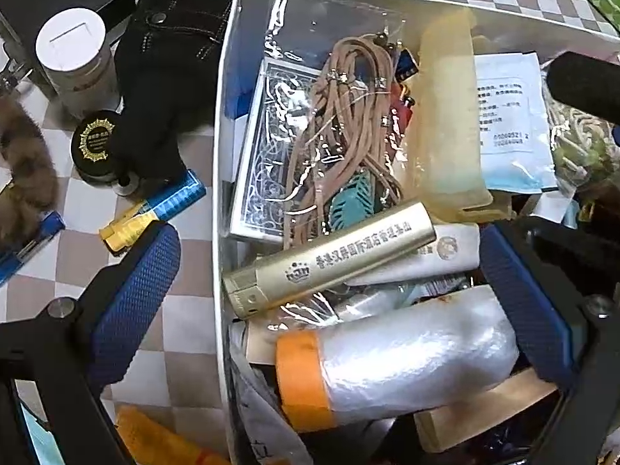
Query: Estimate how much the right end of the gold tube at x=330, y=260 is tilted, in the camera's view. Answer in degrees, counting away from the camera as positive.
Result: -3
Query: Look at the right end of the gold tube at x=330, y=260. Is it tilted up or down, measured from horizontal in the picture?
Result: up
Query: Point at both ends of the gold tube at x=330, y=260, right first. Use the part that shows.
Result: x=429, y=215 and x=228, y=298
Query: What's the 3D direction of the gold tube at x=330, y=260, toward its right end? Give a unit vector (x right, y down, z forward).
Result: (0.92, -0.38, -0.06)
